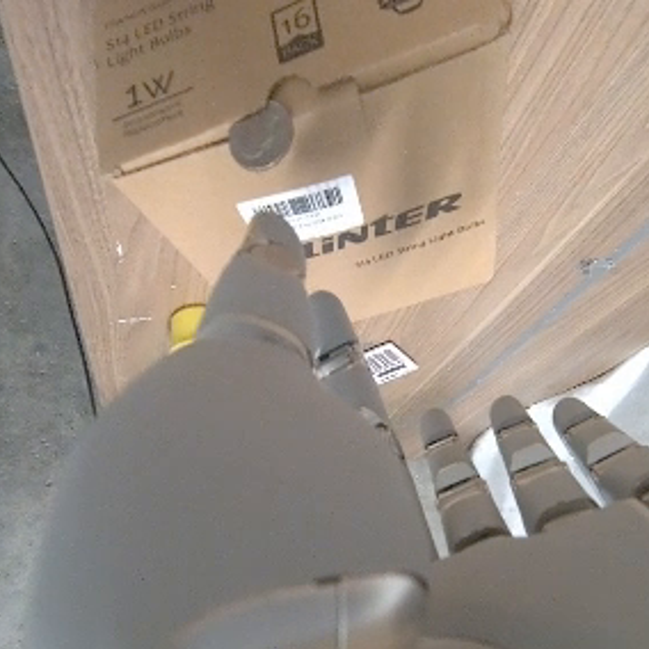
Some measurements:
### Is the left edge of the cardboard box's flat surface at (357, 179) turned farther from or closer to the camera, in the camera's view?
closer

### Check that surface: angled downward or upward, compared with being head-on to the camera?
down

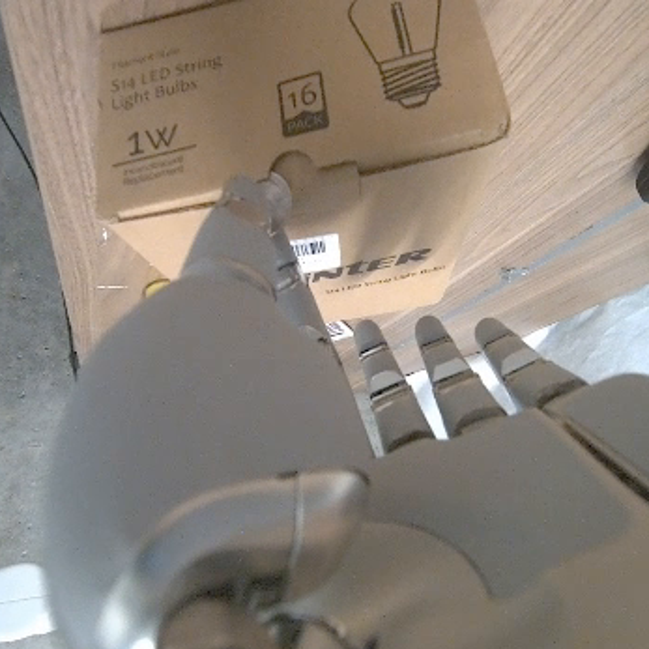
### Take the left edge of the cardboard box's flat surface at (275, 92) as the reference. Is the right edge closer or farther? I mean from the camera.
closer

